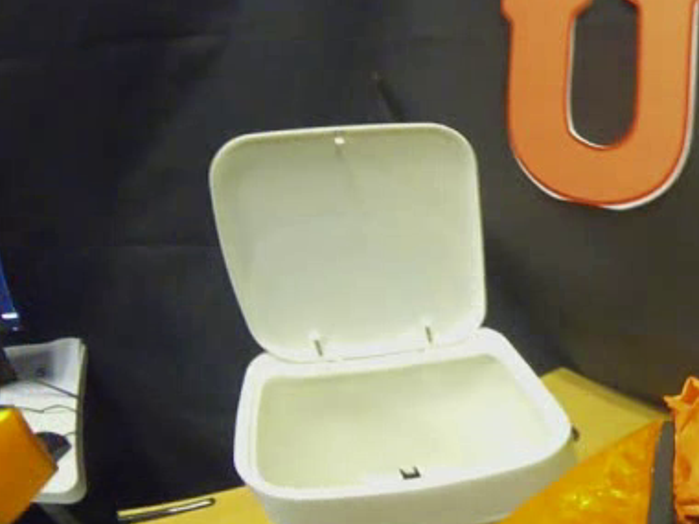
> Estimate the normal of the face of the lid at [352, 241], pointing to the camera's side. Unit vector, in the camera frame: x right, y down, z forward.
[0.07, 0.44, -0.90]
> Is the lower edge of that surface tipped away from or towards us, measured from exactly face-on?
Away from us.
